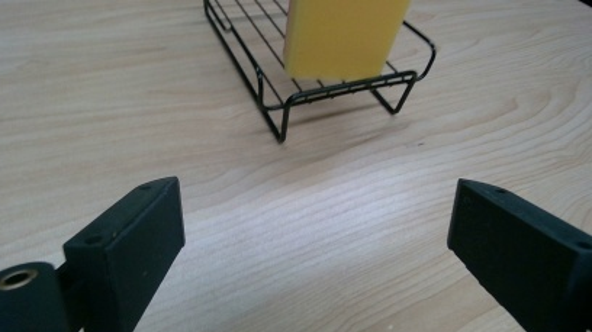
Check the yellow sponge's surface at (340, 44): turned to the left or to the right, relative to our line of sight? Right.
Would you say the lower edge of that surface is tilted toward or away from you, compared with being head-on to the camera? Away.
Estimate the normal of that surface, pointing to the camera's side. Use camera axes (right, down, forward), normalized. (0.13, 0.78, -0.62)
